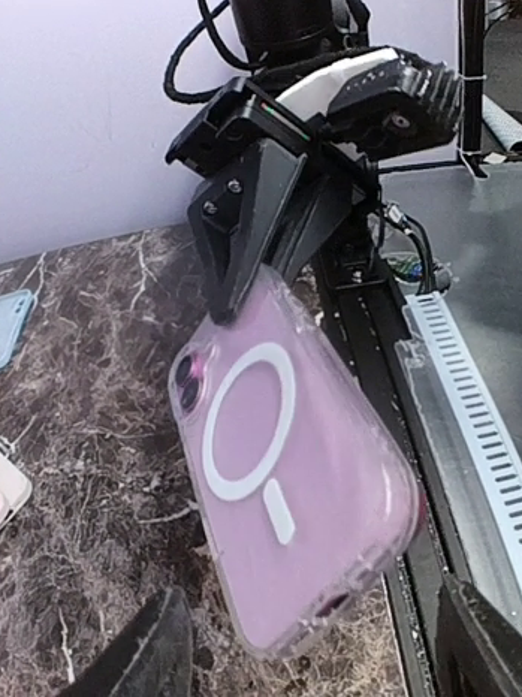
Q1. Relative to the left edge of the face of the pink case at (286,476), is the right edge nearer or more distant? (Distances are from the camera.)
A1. Nearer

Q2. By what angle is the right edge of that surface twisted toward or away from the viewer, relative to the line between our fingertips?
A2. Toward by 47 degrees

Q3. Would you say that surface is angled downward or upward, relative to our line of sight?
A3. Up

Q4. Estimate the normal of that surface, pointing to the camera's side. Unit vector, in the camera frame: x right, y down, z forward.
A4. x=-0.79, y=-0.36, z=-0.49

